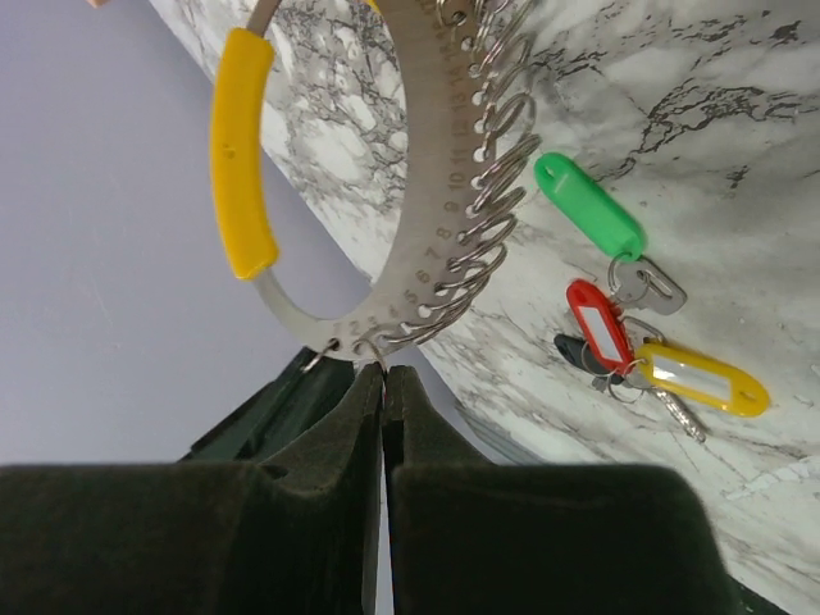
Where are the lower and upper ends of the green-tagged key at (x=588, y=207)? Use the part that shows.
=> (x=637, y=258) and (x=540, y=157)
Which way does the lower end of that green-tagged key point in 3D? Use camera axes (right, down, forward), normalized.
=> x=0.64, y=0.75, z=-0.16
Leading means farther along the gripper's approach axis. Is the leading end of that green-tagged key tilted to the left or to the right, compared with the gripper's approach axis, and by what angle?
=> 43° left
